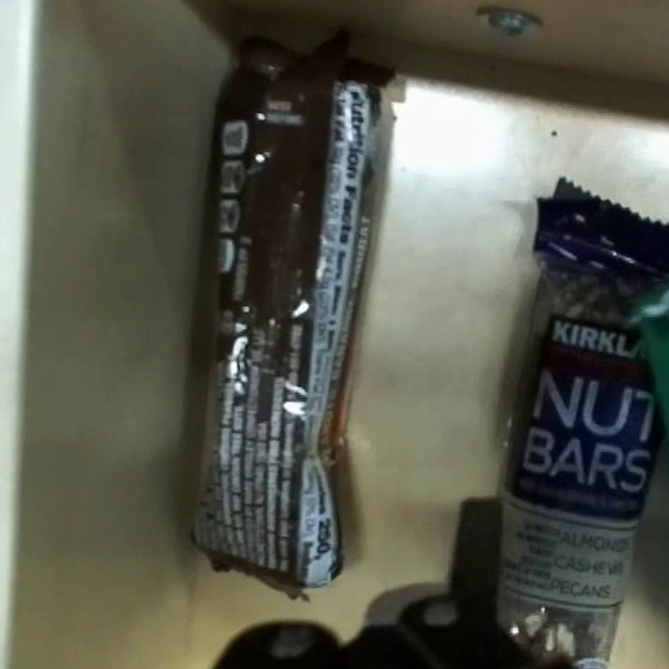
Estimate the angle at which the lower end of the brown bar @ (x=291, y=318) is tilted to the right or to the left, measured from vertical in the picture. Left by 9°
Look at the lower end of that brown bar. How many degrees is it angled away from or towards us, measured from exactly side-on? Away by 1°
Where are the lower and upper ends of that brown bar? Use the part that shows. (x=248, y=586) and (x=336, y=33)
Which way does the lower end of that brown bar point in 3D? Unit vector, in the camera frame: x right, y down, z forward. x=-0.17, y=0.98, z=0.03
